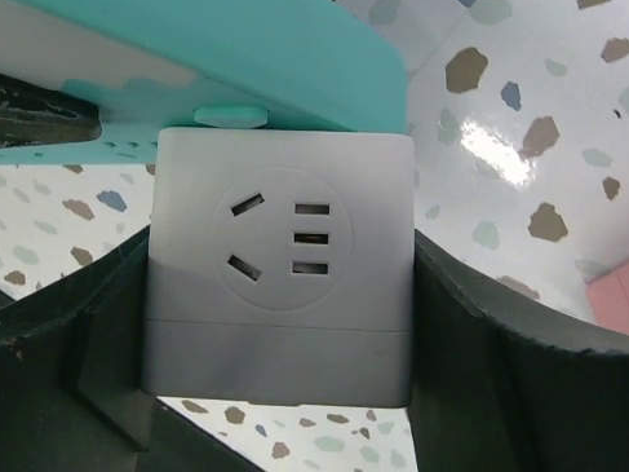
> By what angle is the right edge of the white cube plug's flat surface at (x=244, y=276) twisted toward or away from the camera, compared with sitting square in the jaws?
0 deg
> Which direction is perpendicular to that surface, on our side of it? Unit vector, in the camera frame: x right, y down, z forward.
[0.05, -0.10, -0.99]
